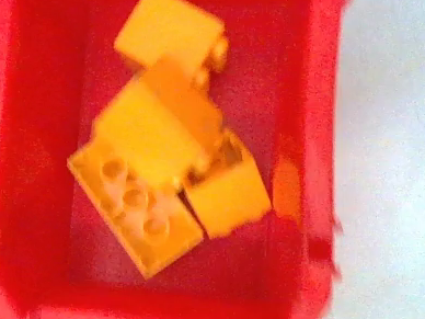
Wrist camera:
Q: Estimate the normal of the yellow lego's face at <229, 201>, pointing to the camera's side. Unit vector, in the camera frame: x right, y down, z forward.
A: x=0.30, y=0.39, z=-0.87
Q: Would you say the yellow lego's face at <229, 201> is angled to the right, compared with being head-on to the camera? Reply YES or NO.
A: YES
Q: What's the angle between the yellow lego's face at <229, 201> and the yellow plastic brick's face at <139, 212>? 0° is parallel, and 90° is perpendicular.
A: 35 degrees
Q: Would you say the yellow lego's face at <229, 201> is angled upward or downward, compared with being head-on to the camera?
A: downward
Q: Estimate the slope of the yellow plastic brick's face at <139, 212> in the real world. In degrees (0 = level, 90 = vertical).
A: 3 degrees
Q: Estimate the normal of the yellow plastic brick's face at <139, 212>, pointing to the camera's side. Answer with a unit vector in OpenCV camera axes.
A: x=0.04, y=-0.14, z=-0.99
